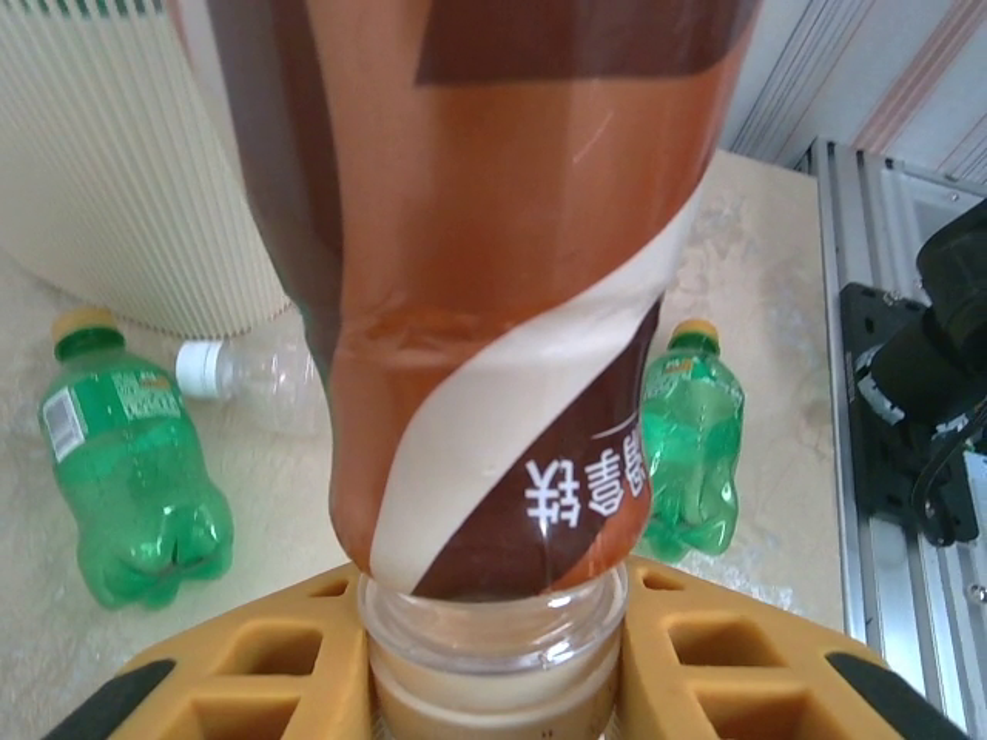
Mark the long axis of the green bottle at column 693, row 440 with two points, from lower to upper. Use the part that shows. column 694, row 566 and column 691, row 319
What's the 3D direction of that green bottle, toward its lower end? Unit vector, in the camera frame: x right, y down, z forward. [-0.18, 0.79, -0.58]
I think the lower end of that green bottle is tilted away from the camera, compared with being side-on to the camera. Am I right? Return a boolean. false
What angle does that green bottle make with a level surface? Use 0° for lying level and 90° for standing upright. 0 degrees
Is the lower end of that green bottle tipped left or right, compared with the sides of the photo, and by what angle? right by 1 degree
